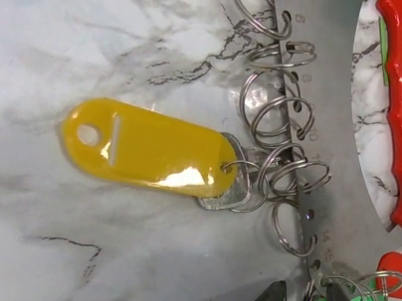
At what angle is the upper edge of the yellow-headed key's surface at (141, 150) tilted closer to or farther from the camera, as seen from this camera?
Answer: farther by 8°
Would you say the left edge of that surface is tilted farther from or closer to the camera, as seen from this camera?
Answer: closer
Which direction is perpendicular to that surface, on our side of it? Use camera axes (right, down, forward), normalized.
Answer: [0.33, -0.13, -0.94]
